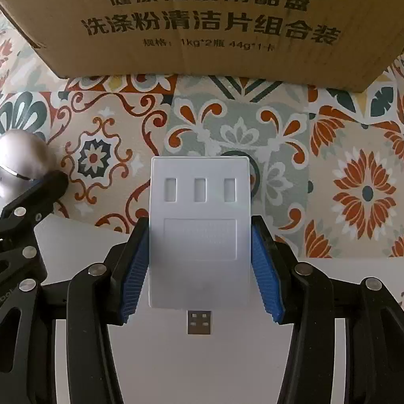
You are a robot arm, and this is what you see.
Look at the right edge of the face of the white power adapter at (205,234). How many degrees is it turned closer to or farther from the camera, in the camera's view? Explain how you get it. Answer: Normal (right, down, forward): x=-0.01, y=-0.07, z=-1.00
Result: 0 degrees
